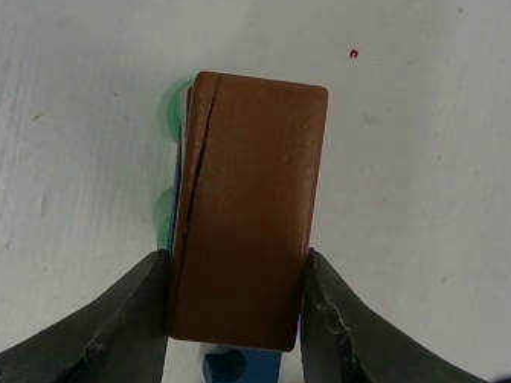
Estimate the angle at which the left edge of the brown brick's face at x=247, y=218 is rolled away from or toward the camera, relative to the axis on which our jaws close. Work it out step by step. Normal (right, down, forward): [0.04, 0.08, -1.00]
Line between the fingertips: [1.00, 0.01, -0.01]
Result: 3° toward.
